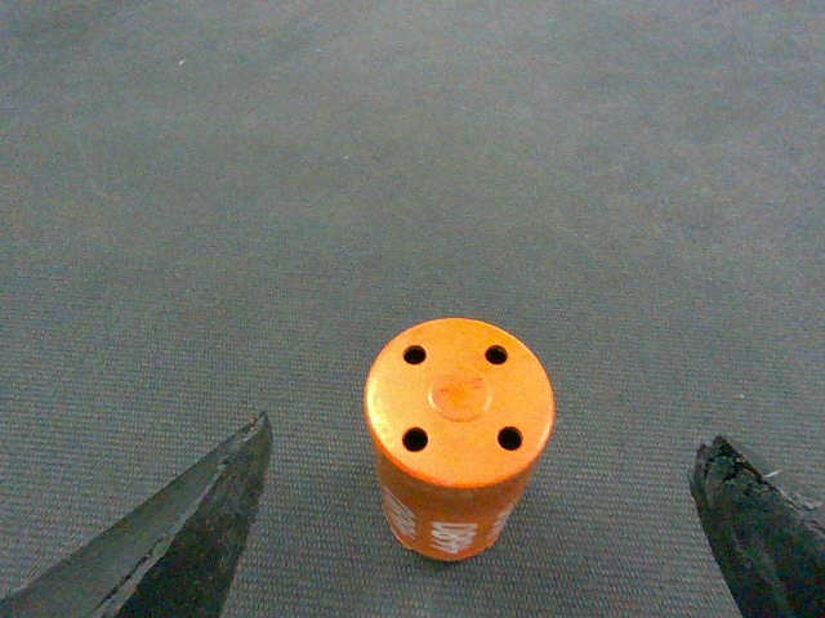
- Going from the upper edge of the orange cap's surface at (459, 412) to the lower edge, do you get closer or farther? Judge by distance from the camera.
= closer
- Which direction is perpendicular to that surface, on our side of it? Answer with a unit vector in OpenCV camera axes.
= x=-0.01, y=-0.62, z=-0.79
